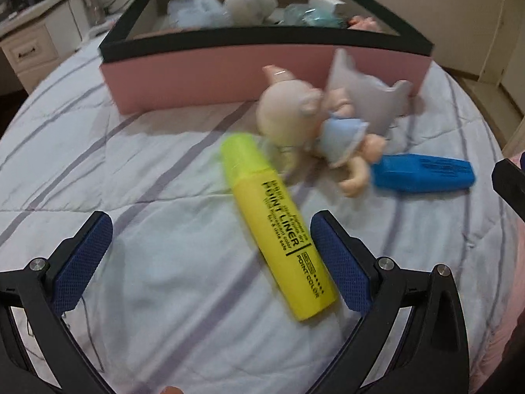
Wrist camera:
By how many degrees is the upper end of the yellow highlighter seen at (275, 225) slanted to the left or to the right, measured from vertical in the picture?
To the left by 27 deg

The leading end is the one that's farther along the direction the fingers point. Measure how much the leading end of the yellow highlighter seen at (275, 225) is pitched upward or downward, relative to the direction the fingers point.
Upward by 35 deg

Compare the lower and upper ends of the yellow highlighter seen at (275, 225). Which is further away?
The upper end

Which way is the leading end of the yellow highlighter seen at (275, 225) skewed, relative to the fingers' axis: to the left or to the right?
To the left

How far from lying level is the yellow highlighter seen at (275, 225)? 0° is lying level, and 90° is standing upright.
3 deg

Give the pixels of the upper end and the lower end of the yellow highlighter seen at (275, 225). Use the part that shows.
(229, 136) and (318, 312)

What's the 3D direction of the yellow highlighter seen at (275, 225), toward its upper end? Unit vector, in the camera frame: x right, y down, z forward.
[-0.44, -0.83, 0.34]

